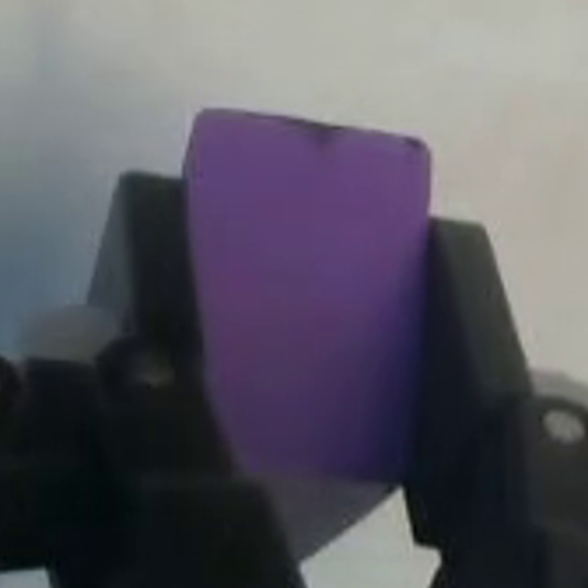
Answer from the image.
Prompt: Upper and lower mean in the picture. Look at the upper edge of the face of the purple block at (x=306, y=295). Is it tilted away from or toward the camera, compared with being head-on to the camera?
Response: Away.

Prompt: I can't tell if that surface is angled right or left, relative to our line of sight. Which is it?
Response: Right.

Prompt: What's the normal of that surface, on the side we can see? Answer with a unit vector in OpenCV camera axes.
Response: (0.25, -0.42, -0.87)

